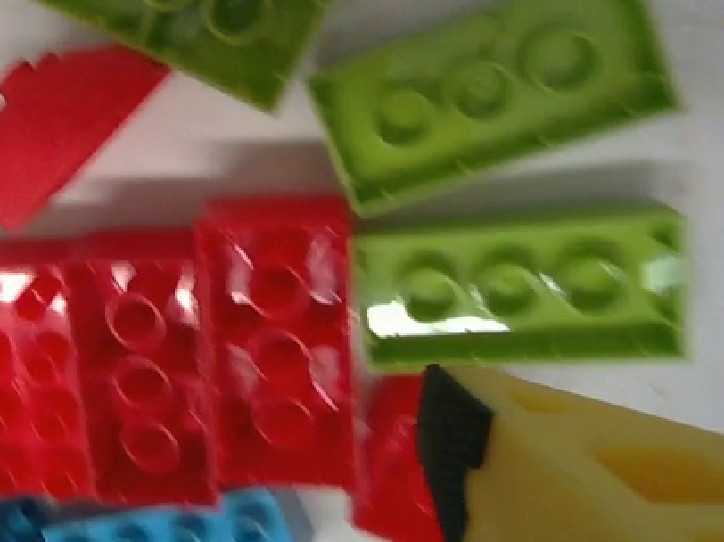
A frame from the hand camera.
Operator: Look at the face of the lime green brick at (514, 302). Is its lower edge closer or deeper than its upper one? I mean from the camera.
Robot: deeper
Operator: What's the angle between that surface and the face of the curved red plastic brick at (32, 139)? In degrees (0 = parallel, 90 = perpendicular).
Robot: 2°
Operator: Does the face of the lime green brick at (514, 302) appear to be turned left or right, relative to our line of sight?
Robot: right
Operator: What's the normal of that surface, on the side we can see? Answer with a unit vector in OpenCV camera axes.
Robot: x=0.07, y=0.37, z=-0.93
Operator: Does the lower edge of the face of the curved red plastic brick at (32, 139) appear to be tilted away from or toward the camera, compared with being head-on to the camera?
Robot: away from the camera
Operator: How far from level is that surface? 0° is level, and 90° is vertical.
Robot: 0°
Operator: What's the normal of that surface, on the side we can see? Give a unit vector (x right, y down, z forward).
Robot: x=0.05, y=0.39, z=-0.92
